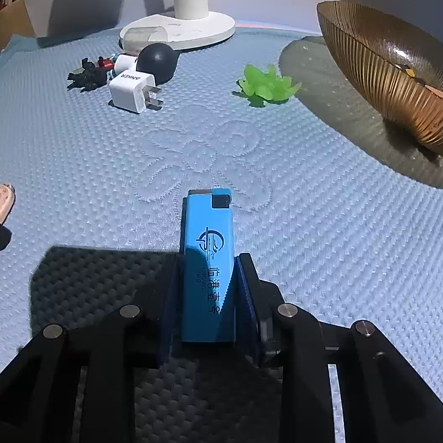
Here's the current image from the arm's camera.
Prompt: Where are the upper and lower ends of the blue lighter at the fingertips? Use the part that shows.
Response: column 209, row 188 and column 210, row 342

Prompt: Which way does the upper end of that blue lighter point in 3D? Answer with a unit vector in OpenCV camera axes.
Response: (-0.03, -0.90, 0.44)

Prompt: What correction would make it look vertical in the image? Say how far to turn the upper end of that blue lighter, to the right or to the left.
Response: 0°

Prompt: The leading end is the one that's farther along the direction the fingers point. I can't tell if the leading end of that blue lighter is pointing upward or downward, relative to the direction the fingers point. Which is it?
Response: up

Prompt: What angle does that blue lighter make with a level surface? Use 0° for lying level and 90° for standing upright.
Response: 1°

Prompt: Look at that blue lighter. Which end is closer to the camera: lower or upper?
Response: lower

